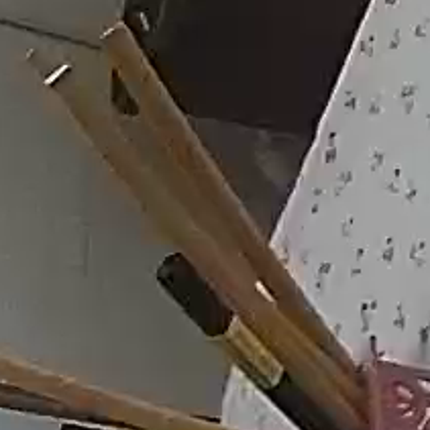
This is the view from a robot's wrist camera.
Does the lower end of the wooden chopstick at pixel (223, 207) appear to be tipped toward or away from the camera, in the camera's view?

Away

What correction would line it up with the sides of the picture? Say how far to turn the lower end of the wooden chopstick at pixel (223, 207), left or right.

Turn it 35° left

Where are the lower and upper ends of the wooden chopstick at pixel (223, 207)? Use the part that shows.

(349, 379) and (106, 30)

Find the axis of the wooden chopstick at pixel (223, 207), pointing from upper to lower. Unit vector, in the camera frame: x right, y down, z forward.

(0.58, 0.78, 0.26)

